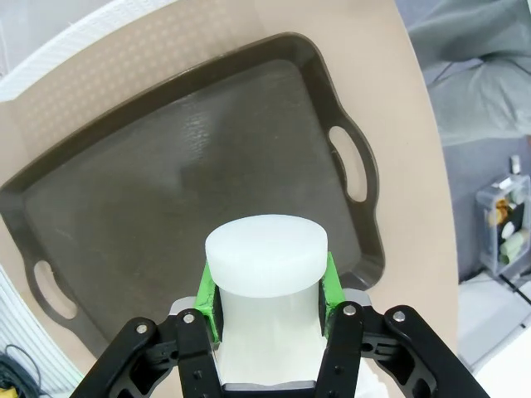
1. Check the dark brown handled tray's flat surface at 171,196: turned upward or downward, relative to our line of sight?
Down.
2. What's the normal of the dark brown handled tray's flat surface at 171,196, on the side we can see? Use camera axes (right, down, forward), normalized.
x=0.11, y=0.26, z=-0.96
